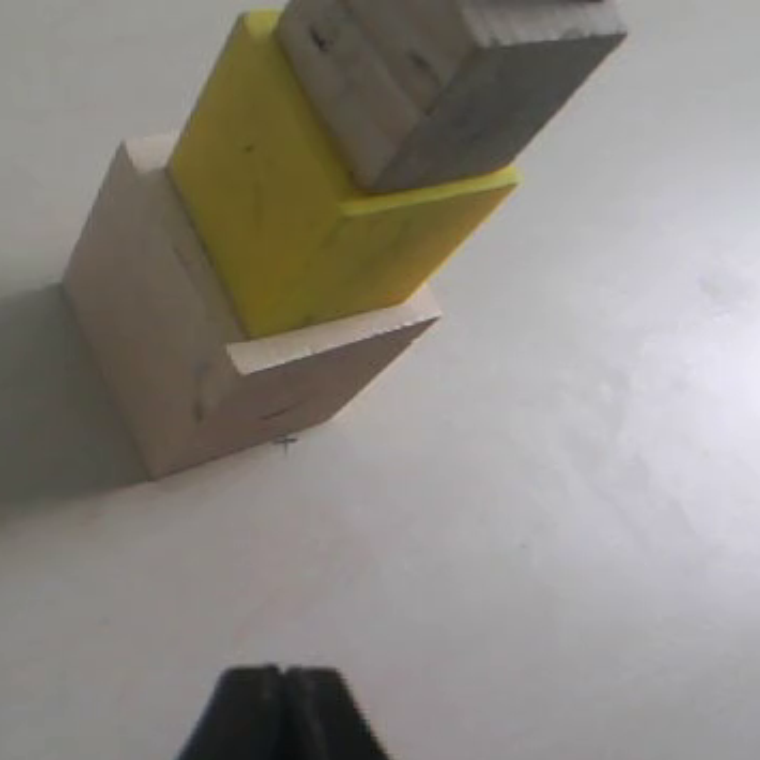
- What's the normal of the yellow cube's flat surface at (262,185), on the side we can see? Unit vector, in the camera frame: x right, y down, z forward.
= [-0.73, 0.23, -0.64]
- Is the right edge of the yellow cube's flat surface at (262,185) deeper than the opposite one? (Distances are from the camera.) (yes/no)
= No.
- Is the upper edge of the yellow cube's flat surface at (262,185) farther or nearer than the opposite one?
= Nearer.
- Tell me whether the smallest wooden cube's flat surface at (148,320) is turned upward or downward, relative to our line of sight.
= Down.
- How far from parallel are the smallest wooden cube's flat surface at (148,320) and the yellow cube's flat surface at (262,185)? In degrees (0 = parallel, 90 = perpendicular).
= 1°.
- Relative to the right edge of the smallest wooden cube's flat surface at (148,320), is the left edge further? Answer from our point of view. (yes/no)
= Yes.
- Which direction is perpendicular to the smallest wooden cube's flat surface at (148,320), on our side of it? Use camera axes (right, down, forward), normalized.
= [-0.75, 0.24, -0.62]
